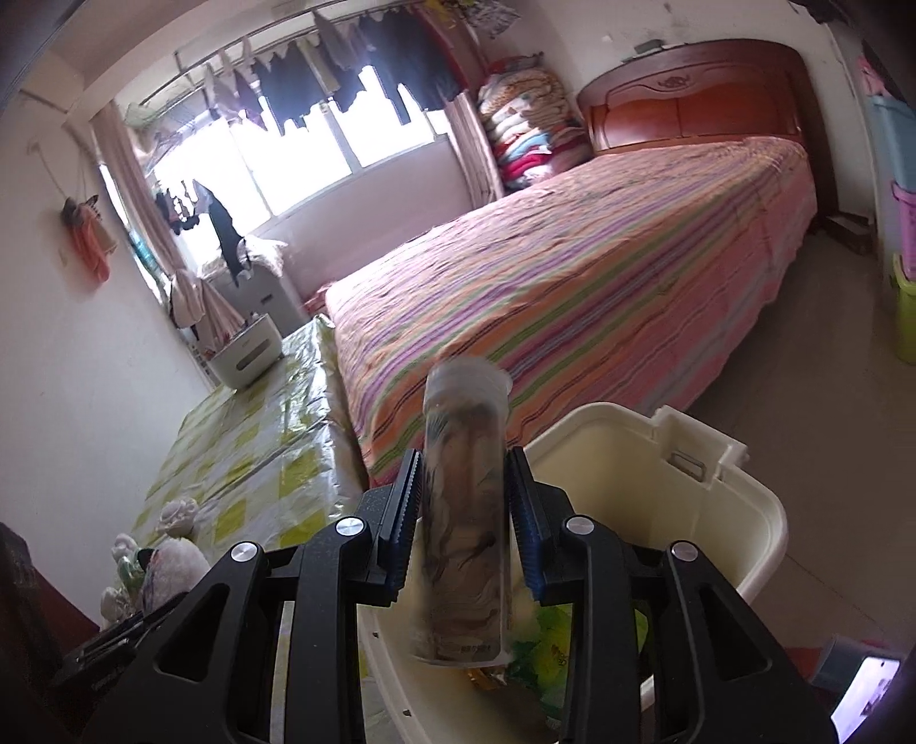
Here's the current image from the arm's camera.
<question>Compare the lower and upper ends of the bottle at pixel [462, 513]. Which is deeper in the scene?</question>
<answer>the upper end</answer>
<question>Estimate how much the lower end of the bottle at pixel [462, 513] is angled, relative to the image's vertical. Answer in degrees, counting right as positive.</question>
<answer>0</answer>
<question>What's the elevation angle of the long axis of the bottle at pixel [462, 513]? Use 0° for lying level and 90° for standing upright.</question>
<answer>22°</answer>
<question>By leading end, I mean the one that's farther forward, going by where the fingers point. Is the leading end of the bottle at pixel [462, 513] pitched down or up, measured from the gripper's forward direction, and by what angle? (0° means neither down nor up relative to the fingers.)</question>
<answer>42° up</answer>
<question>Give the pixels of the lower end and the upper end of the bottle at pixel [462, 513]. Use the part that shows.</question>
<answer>[461, 666] and [463, 355]</answer>
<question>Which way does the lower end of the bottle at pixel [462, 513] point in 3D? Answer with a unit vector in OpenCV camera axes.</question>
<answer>x=-0.01, y=0.83, z=-0.56</answer>
